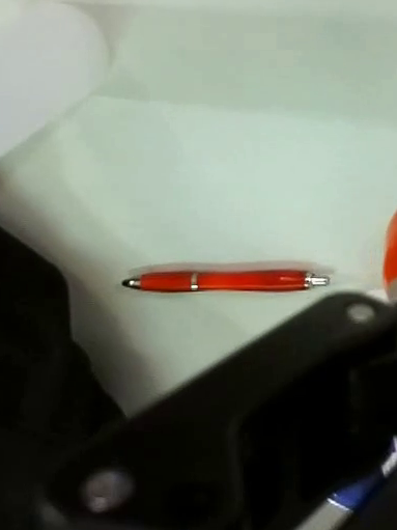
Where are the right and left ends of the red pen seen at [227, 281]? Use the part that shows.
[329, 280] and [122, 282]

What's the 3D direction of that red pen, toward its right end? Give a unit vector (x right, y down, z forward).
x=0.88, y=-0.01, z=-0.48

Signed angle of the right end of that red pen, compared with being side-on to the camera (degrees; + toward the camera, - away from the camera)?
27

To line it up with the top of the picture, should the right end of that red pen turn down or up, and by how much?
turn it down by 1 degree

